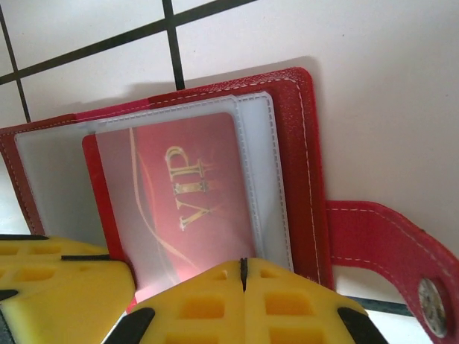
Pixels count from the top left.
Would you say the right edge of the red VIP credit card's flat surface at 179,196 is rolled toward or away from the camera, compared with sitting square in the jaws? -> Toward.
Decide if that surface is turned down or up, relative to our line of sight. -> Down.
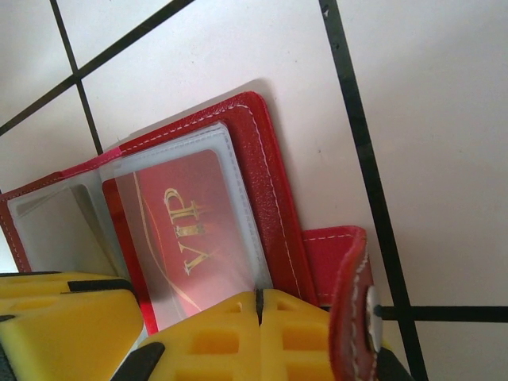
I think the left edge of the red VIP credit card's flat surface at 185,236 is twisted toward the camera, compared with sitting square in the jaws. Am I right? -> No.
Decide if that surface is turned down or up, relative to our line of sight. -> Down.
